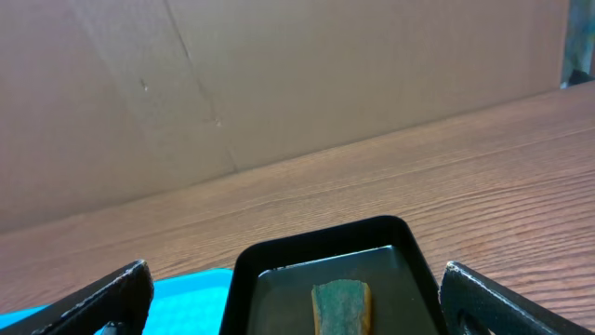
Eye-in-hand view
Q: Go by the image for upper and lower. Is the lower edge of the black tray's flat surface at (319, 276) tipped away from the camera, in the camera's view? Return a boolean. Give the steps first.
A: Normal (right, down, forward): [-0.29, -0.85, -0.43]
Result: False
